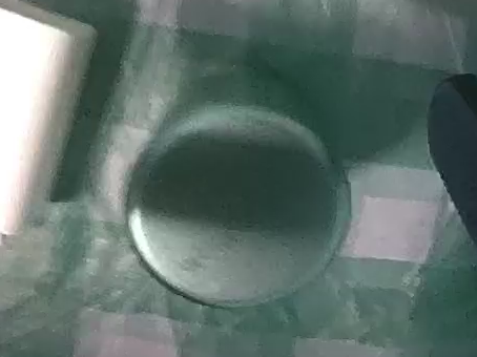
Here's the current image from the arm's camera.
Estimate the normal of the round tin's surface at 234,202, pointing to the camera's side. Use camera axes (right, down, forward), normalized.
[0.00, 0.26, -0.97]
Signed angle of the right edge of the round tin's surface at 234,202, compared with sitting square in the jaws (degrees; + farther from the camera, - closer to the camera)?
-4
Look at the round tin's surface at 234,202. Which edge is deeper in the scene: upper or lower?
lower
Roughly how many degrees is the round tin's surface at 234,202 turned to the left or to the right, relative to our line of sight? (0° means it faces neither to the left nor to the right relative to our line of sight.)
left by 1 degree
